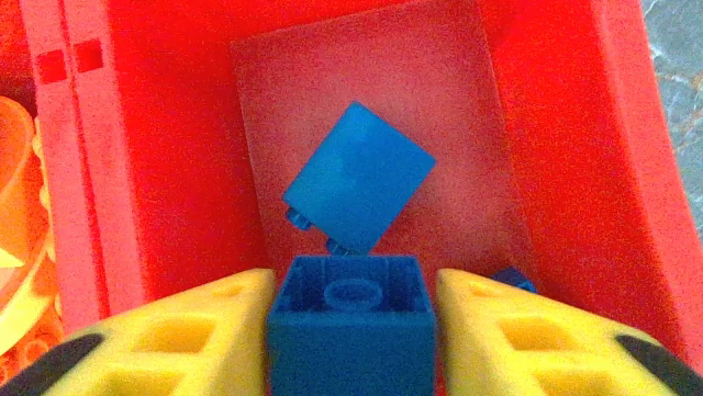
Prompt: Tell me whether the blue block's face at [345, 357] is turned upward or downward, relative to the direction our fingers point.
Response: up

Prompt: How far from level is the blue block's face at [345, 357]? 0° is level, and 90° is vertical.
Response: 13 degrees

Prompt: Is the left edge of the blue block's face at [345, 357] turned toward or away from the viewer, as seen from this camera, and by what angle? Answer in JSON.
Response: {"direction": "away", "degrees": 3}

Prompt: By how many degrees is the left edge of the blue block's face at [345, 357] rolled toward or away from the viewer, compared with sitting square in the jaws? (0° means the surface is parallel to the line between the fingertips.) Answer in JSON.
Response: {"direction": "away", "degrees": 1}

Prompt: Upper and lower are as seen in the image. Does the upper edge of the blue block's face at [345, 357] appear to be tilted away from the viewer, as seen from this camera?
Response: no

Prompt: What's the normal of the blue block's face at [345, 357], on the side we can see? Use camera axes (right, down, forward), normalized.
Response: x=-0.03, y=0.28, z=-0.96

